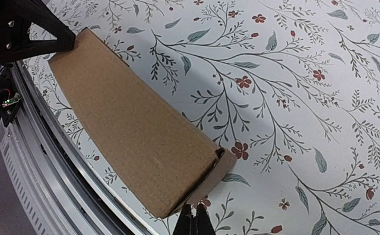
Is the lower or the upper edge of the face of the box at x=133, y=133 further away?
The upper edge.
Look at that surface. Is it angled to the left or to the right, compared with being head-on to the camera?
To the left.
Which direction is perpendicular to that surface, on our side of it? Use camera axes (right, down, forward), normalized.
(-0.19, -0.31, -0.93)
